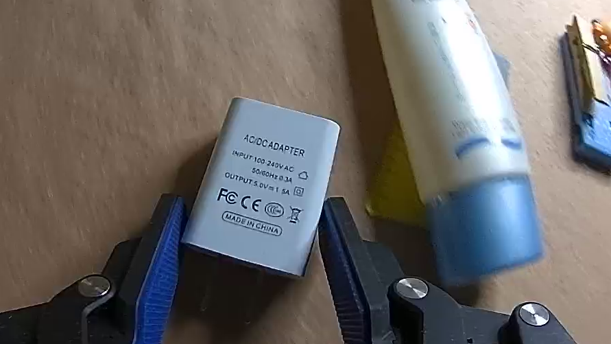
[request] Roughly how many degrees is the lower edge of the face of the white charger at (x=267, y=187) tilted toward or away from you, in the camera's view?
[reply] 15 deg toward me
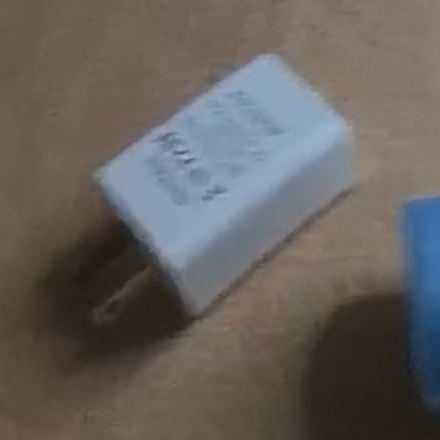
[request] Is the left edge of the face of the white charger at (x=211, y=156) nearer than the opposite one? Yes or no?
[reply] No
